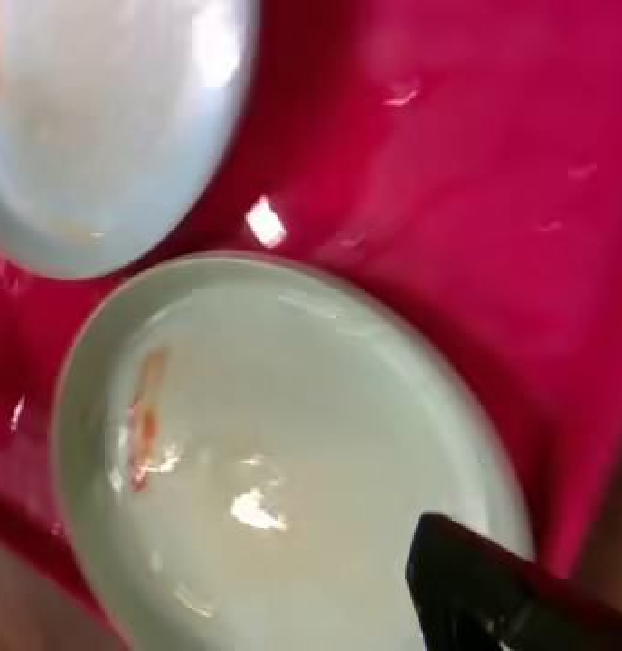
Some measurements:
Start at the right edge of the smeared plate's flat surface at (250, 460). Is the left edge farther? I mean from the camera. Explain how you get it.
Normal (right, down, forward): [-0.40, 0.16, -0.90]
Result: Yes
